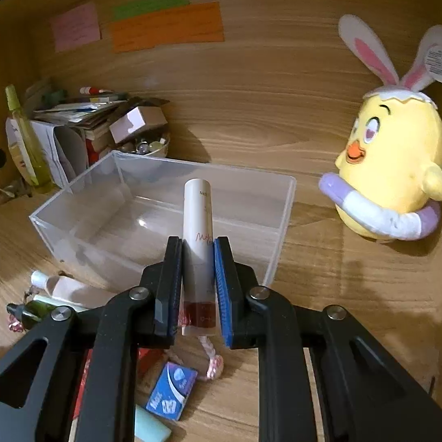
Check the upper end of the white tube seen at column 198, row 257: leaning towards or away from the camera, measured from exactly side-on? Away from the camera
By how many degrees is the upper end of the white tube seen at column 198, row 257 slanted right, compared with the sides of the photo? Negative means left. -2
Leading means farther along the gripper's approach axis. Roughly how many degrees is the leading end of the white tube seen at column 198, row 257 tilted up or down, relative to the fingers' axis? Up by 36°
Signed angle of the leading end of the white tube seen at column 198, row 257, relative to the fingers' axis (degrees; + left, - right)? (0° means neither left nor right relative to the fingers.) 2
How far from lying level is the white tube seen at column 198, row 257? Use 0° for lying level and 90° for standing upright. 18°
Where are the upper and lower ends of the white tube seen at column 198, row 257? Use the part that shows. column 196, row 178 and column 201, row 335
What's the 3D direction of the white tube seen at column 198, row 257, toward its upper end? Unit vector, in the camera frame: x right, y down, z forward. x=-0.08, y=-0.86, z=0.50
